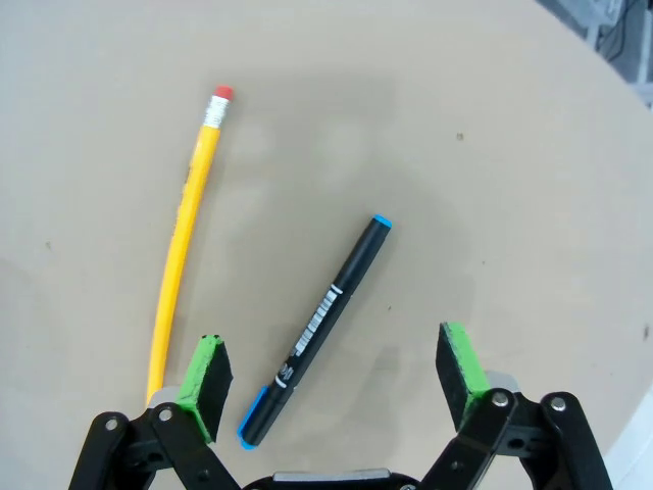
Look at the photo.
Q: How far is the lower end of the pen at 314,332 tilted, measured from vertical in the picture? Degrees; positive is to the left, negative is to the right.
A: 32
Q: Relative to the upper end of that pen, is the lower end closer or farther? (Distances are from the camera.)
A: farther
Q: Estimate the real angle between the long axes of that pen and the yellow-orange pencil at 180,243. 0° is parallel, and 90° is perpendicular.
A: 12°
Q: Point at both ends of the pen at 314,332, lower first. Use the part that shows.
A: 242,446 and 385,218
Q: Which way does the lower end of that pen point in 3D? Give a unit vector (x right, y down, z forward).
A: x=-0.51, y=0.85, z=0.12
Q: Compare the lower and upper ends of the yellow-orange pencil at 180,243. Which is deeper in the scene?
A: lower
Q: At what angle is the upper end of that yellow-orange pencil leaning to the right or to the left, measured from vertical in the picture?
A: right by 13°
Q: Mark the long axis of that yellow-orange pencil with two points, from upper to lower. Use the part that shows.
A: 226,86 and 152,403
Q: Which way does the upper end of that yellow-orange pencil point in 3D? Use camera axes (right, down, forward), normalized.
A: x=0.32, y=-0.93, z=-0.18
